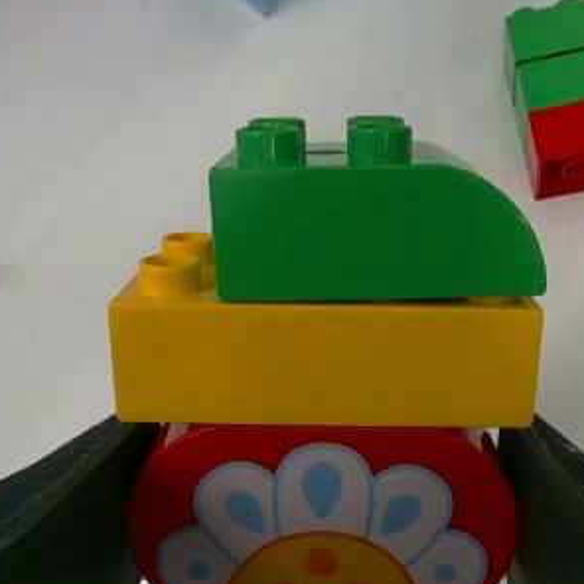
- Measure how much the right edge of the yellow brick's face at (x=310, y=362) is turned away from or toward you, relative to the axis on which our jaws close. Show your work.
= Normal (right, down, forward): x=-0.09, y=0.26, z=-0.96
Line between the fingertips: x=1.00, y=0.00, z=-0.08
Result: 1 degree toward.
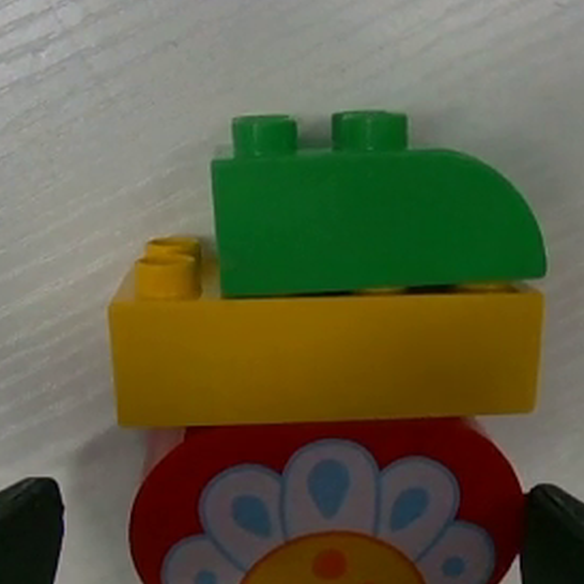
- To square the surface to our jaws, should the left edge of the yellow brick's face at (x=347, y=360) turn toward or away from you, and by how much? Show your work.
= Normal (right, down, forward): x=0.06, y=0.20, z=-0.98
Line between the fingertips: x=1.00, y=0.00, z=-0.03
Result: Turn it 5 degrees away from me.
